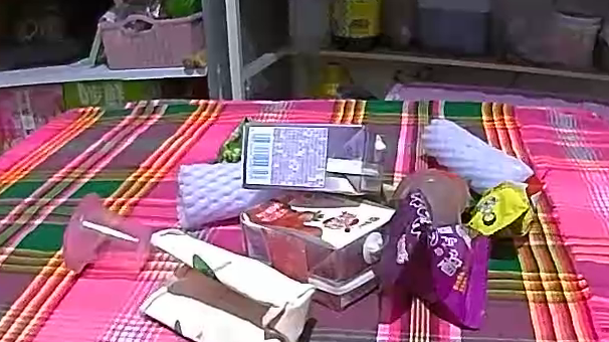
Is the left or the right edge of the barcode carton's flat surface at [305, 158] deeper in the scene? left
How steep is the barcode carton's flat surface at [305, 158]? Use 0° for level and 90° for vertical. 65 deg
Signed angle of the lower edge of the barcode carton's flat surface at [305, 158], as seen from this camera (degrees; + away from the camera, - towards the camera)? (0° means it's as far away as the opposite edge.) -4
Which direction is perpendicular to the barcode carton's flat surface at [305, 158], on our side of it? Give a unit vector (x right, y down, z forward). [-0.33, -0.05, -0.94]
